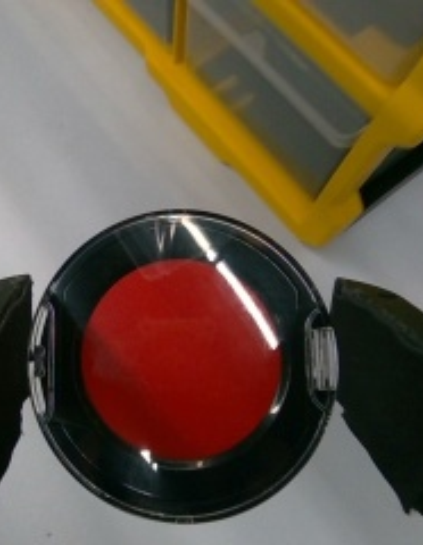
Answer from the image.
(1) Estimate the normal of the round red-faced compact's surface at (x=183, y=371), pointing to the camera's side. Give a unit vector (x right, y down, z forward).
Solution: (0.13, -0.17, -0.98)
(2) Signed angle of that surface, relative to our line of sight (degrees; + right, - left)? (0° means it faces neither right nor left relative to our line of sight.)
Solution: 4
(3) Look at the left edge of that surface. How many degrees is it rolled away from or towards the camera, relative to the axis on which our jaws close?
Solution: Away from the camera by 2°
